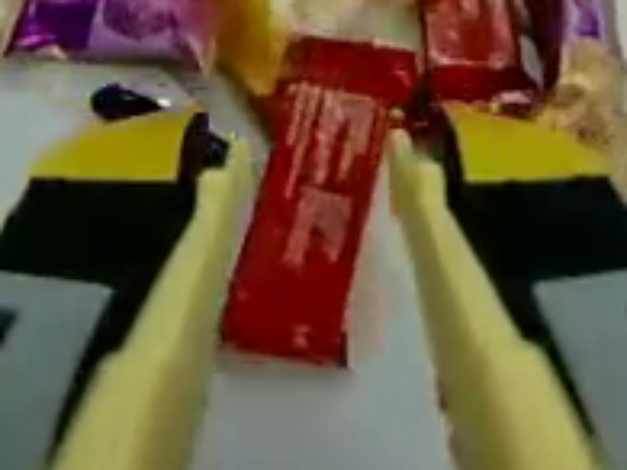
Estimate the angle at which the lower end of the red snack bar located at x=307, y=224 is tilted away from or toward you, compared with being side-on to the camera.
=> toward me by 7 degrees
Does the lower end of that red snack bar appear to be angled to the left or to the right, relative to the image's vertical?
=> to the left
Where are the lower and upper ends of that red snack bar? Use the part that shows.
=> x=270, y=357 and x=343, y=88
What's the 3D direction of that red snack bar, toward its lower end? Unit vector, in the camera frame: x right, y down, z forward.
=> (-0.24, 0.97, -0.10)
